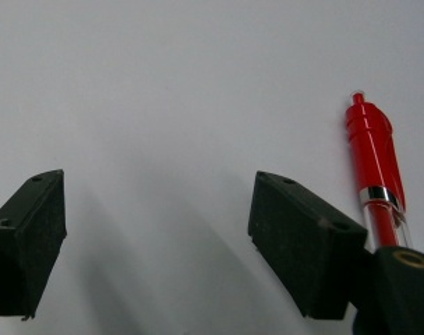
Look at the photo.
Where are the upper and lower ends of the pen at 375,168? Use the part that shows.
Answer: 360,91 and 392,249
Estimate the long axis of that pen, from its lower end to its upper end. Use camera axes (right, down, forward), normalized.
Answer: [0.08, -0.85, 0.51]
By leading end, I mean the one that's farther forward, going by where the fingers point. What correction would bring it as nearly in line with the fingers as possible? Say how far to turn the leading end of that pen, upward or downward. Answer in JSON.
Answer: {"turn": "down", "degrees": 43}
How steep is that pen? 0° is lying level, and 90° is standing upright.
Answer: 2°
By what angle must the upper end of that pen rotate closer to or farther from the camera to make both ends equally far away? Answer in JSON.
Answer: {"turn": "closer", "degrees": 31}
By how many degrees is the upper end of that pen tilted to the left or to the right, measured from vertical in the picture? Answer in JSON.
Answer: {"direction": "left", "degrees": 12}
